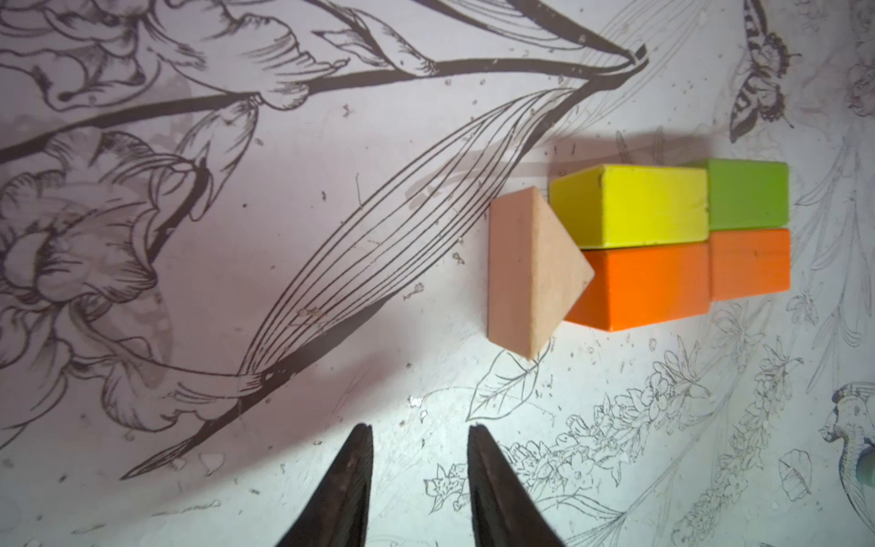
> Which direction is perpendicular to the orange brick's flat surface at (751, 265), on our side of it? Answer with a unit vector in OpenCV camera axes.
[0.35, 0.04, -0.94]
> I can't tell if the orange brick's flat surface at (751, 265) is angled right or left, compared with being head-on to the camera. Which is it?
right
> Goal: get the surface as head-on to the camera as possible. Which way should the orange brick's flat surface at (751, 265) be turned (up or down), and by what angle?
turn it up by 3°
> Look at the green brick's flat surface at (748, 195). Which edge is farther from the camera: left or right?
right
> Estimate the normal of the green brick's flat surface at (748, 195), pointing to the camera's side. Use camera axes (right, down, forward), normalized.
[0.35, 0.04, -0.93]
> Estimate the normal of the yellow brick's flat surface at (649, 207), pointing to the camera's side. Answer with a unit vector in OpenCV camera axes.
[0.35, 0.06, -0.94]
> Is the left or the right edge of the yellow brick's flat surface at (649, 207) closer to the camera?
left
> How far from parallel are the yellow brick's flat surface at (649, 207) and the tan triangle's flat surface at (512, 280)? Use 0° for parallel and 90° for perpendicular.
86°
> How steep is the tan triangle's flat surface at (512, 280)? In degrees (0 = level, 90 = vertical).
86°
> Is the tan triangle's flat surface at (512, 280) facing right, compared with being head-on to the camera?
no
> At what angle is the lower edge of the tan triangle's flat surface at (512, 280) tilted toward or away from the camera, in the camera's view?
away by 2°
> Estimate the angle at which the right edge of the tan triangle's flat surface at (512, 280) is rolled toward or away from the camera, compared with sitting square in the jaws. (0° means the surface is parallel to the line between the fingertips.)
toward by 68°
